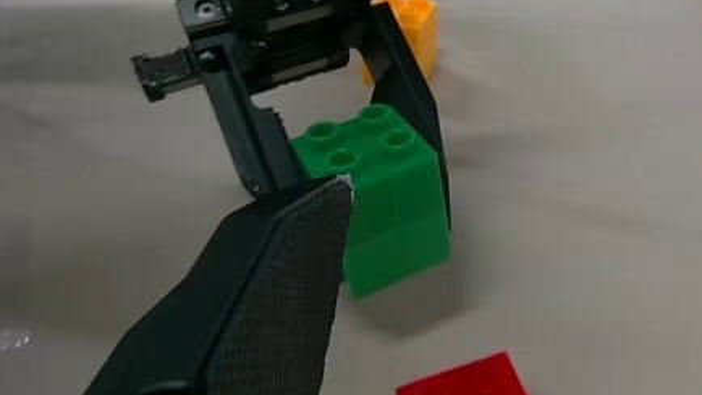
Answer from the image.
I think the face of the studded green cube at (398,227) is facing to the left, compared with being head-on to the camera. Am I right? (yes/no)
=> no
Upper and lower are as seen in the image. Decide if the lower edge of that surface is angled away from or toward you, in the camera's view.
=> away
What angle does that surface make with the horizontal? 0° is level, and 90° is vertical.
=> 89°
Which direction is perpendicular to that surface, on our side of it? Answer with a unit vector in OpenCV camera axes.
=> (0.39, 0.61, -0.69)
